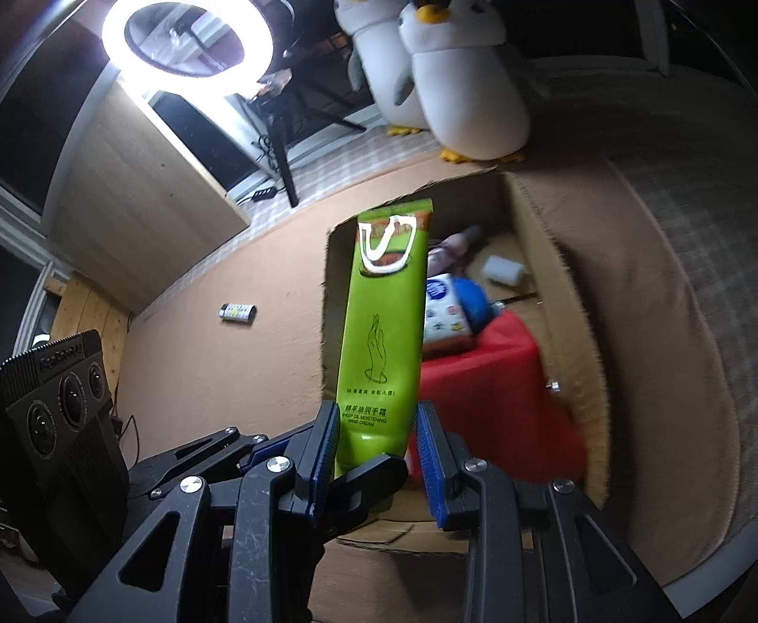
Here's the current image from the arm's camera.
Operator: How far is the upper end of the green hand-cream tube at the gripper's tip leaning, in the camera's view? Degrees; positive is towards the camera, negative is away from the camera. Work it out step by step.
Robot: Ends: upper (393,195); lower (370,480)
Axis, lower to upper (right, down, forward): (0.08, -0.93, 0.35)
Result: -20
